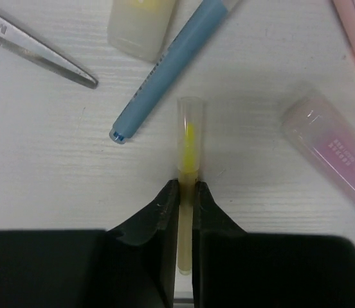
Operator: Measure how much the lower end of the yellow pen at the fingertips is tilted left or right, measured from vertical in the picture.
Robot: 3 deg left
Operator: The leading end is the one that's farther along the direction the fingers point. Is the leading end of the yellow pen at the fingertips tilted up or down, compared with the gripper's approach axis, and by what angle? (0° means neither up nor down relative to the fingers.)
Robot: 61 deg up
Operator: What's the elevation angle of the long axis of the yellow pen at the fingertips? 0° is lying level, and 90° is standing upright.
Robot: 4 deg
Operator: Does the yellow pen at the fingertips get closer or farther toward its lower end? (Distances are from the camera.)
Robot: farther
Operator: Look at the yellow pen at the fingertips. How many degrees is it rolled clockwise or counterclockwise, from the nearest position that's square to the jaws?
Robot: 4 deg clockwise
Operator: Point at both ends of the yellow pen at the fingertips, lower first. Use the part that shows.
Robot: [182, 274] and [191, 97]
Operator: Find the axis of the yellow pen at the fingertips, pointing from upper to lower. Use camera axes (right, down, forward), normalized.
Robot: (-0.03, 0.93, 0.36)
